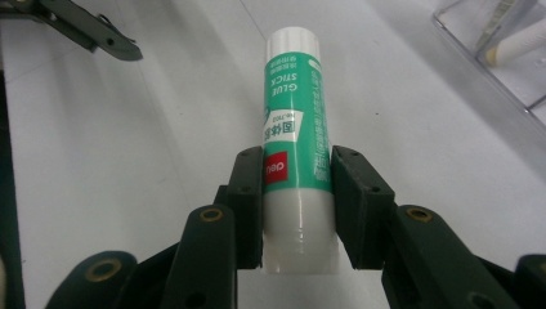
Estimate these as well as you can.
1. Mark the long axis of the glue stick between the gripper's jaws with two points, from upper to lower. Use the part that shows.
(x=289, y=27) and (x=303, y=273)
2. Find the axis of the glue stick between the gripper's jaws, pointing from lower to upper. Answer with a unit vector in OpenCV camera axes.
(-0.03, -0.96, 0.27)
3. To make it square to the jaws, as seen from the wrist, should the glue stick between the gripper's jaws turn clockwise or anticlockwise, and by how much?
turn it 2 degrees clockwise
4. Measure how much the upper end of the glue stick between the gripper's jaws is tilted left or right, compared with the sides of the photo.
3 degrees left
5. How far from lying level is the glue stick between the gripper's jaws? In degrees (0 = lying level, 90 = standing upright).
4 degrees
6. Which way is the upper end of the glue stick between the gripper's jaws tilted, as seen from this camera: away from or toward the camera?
away from the camera
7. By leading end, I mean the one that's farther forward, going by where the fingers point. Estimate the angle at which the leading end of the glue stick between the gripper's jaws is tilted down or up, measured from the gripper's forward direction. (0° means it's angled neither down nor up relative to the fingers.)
57 degrees up
